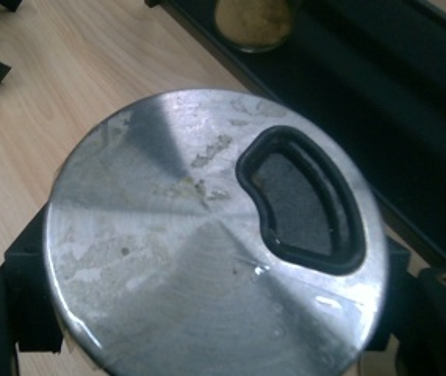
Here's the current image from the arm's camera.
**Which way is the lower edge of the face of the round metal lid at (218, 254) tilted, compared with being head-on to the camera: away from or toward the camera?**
Toward

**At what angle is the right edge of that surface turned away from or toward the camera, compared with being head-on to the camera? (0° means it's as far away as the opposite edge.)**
12 deg away

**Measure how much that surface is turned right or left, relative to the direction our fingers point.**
2 deg right

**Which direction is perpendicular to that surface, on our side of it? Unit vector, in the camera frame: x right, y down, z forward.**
x=0.21, y=-0.40, z=-0.89

